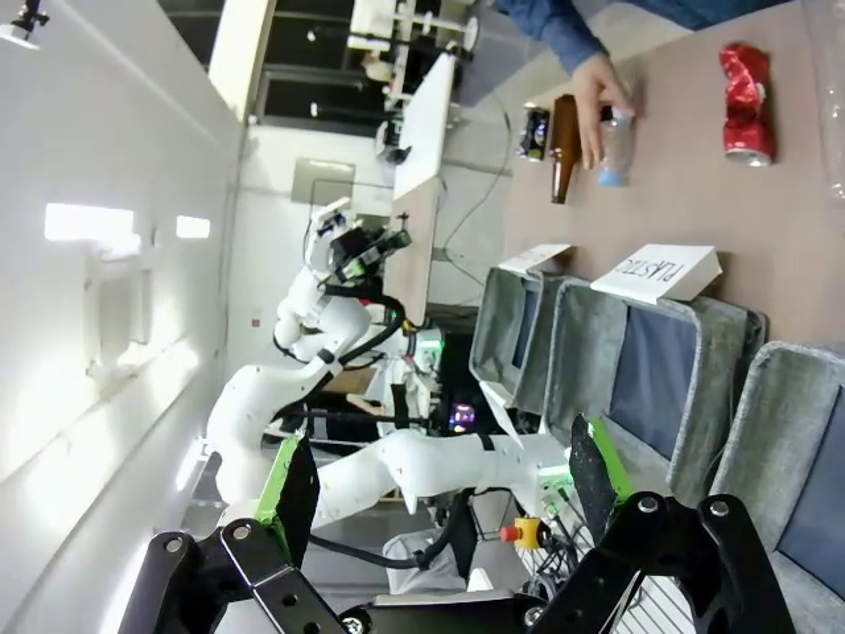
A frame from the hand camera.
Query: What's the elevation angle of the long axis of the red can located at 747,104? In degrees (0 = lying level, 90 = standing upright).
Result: 3 degrees
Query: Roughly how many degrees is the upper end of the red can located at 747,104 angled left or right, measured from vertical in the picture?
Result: 1 degree left
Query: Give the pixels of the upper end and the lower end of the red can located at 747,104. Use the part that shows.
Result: 745,44 and 747,164
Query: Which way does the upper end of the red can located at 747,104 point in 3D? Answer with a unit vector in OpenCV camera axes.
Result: x=0.18, y=-0.98, z=-0.06
